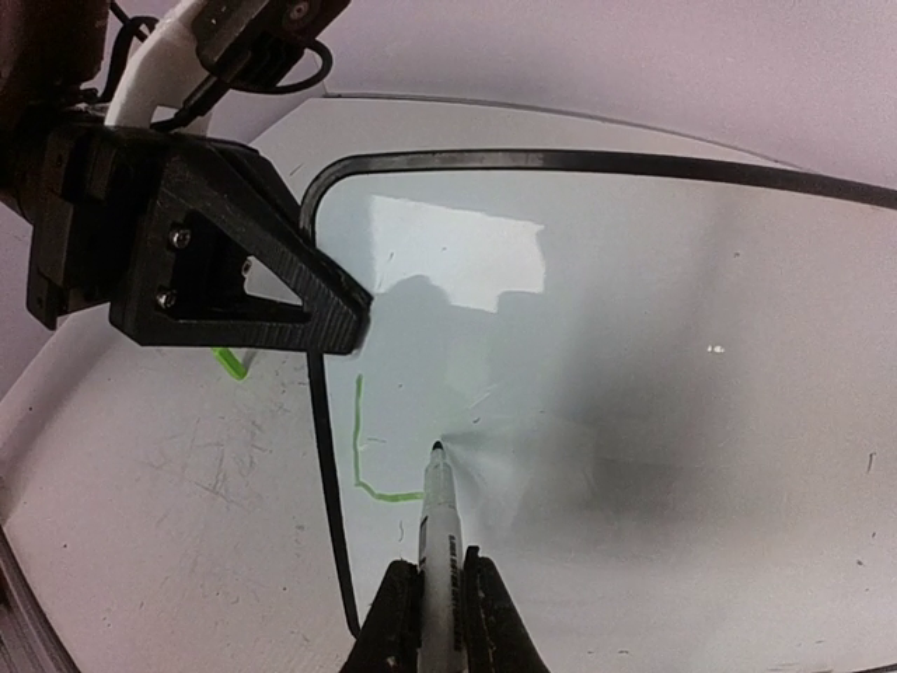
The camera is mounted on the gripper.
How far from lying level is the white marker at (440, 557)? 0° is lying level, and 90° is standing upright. 38°
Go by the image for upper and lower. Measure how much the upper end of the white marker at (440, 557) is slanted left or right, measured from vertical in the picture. left by 1°
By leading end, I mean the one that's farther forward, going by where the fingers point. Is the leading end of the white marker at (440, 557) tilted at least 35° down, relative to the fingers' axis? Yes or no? no
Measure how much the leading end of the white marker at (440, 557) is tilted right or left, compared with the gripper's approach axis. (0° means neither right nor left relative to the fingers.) 0°
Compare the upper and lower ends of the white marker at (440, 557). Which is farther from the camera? upper
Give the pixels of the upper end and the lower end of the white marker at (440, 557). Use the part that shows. (439, 442) and (441, 672)
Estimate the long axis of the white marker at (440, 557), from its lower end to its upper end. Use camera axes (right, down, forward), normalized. x=-0.02, y=-0.21, z=0.98
